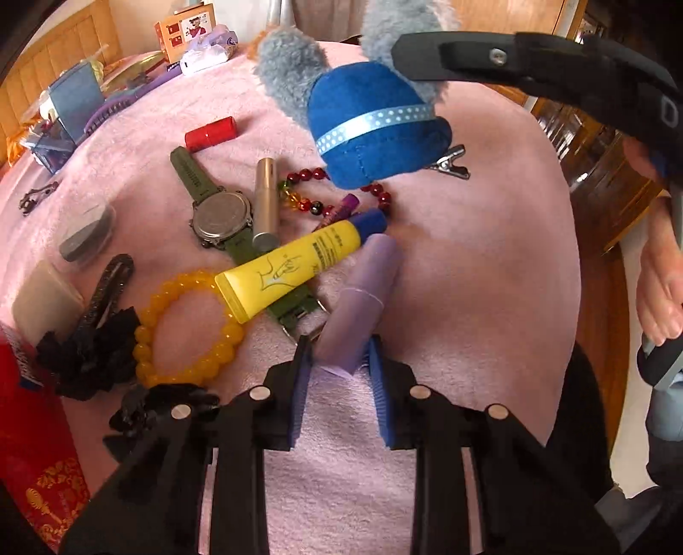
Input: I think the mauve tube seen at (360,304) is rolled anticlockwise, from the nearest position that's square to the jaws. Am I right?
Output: No.
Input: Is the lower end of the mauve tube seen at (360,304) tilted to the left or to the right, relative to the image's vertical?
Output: To the left.
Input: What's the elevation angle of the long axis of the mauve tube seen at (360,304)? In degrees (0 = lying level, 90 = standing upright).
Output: 6 degrees.
